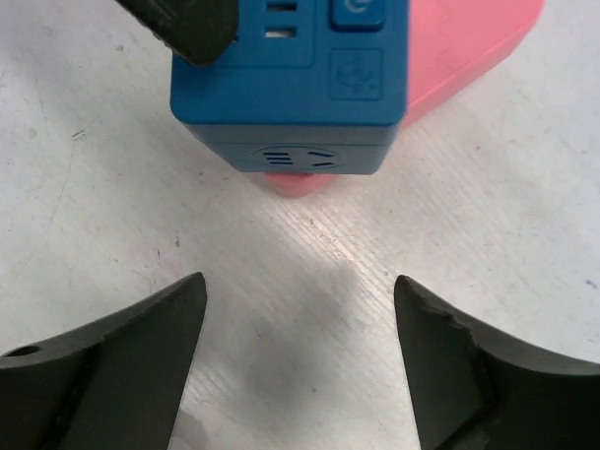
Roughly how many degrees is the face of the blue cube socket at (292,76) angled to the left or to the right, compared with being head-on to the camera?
5° left
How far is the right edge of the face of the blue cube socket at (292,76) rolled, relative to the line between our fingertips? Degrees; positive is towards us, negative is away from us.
1
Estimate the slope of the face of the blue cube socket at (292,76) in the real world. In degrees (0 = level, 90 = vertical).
9°
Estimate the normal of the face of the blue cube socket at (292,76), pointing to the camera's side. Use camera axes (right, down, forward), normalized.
[-0.06, -0.03, -1.00]
